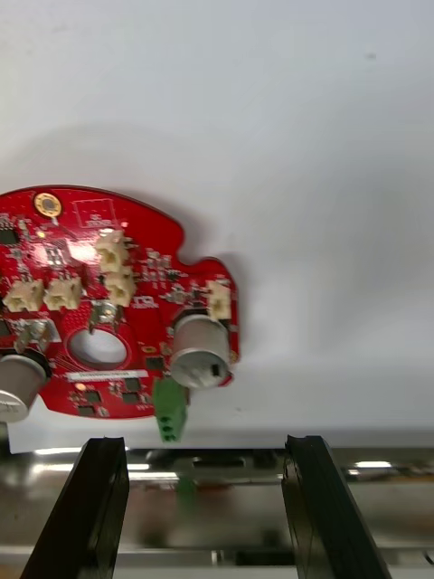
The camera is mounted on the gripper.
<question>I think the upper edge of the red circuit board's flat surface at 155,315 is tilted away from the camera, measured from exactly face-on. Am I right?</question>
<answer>nope</answer>
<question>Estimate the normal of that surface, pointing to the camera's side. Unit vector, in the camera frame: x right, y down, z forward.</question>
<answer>(0.01, 0.57, -0.82)</answer>
